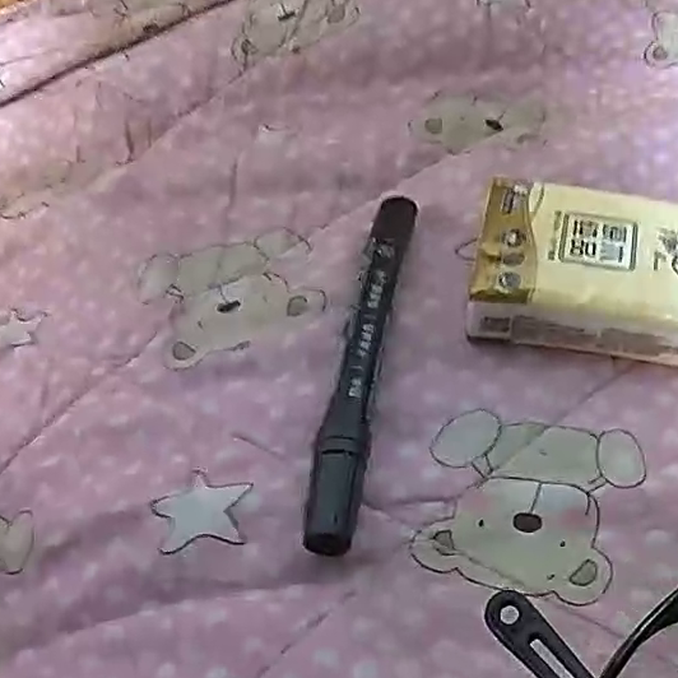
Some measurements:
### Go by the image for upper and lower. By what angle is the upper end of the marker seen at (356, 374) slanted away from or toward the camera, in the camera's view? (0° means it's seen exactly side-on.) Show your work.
Ends: upper (402, 197); lower (325, 555)
Axis, lower to upper (right, down, forward): (0.15, -0.76, 0.64)
Result: 39 degrees away

